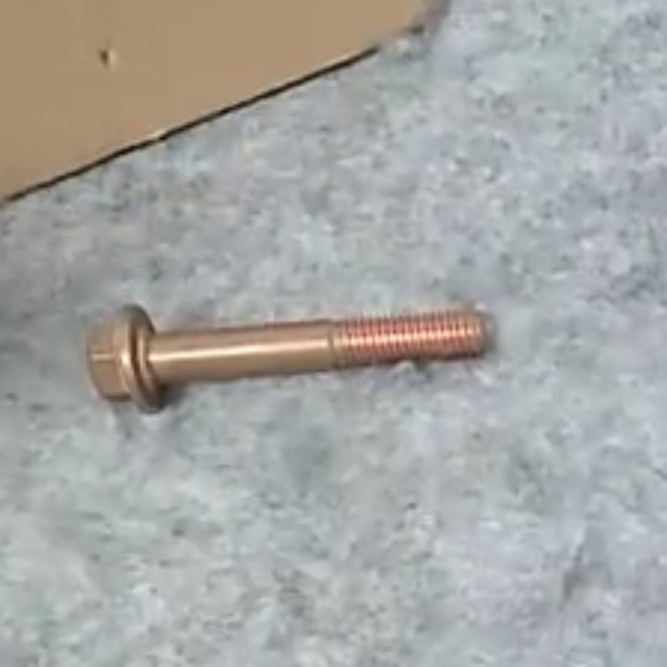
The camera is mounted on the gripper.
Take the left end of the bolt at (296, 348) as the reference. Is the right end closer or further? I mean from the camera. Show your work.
Ends: right (490, 332); left (87, 365)
Axis, left to right (right, down, forward): (0.98, -0.12, -0.16)
Result: Closer.
